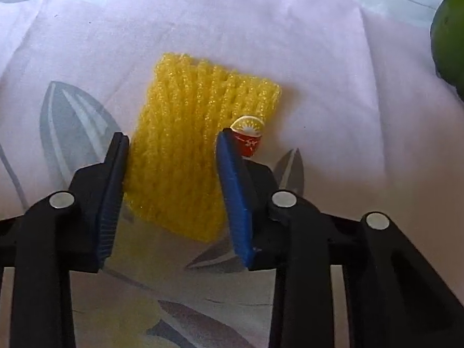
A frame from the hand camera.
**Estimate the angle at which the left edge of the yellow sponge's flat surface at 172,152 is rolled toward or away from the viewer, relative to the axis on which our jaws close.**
3° away

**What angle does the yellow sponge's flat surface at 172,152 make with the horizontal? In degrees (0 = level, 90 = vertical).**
5°

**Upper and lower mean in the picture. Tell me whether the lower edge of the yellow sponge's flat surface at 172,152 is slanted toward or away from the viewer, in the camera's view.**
toward

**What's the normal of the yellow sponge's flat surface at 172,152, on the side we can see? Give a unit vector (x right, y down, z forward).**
[0.13, -0.24, -0.96]

